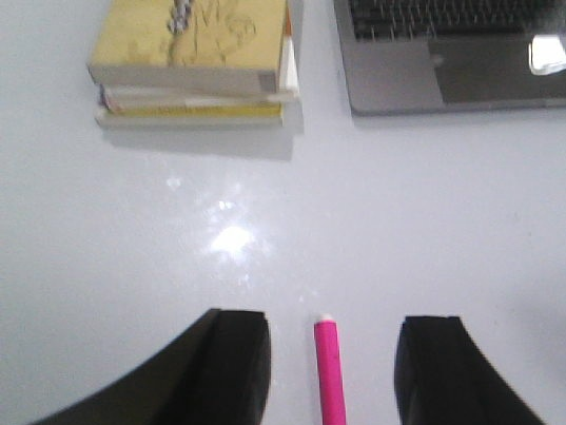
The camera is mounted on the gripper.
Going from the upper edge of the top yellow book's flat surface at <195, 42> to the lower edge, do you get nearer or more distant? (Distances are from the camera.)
Nearer.
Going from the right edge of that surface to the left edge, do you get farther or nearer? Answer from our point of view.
Farther.
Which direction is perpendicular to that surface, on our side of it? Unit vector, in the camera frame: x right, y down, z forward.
(-0.08, -0.52, -0.85)
